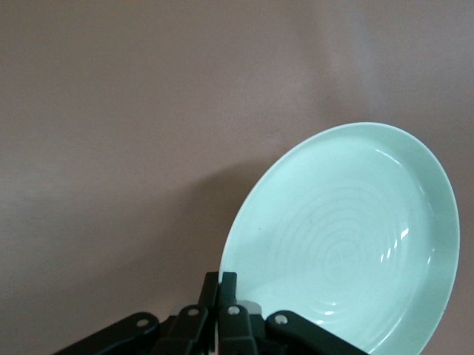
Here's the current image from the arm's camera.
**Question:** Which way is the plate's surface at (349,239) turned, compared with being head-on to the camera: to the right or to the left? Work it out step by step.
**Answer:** Normal (right, down, forward): (0.28, 0.16, -0.95)
Result: to the right

